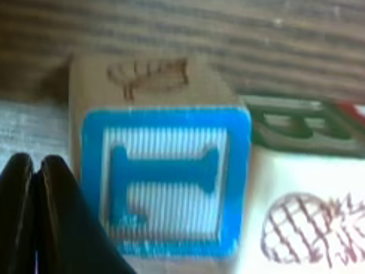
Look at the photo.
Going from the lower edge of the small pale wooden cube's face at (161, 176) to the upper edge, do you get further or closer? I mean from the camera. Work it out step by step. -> Normal (right, down, forward): x=0.30, y=0.36, z=-0.88
Result: closer
